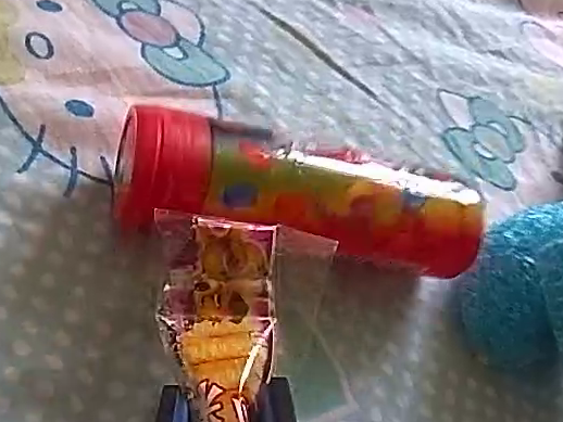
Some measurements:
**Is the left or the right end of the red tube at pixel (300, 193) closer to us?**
left

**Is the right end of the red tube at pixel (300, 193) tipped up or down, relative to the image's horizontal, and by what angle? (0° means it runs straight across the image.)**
down by 15 deg

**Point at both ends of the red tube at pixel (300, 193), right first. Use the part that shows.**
(482, 243) and (118, 148)

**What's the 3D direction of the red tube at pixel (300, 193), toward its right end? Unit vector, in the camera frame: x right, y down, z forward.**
x=0.91, y=0.22, z=0.36

